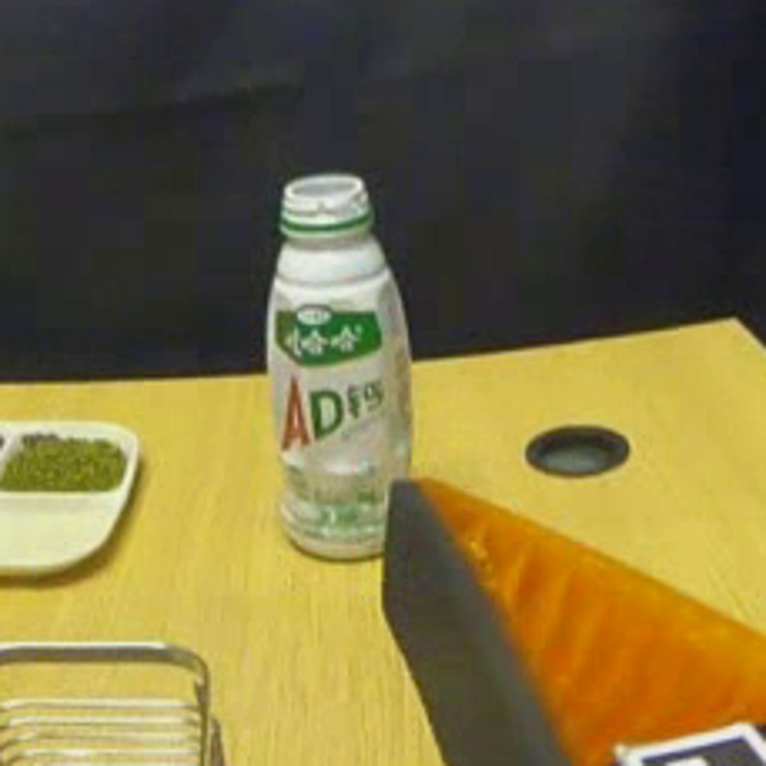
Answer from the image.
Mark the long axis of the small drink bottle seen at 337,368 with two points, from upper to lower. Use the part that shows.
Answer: 326,175 and 344,561
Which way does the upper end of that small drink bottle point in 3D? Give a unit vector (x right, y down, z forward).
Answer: (-0.03, -0.92, -0.40)
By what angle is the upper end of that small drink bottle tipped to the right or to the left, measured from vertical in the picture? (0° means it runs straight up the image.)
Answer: 3 deg left
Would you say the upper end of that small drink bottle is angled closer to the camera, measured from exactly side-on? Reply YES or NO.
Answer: YES
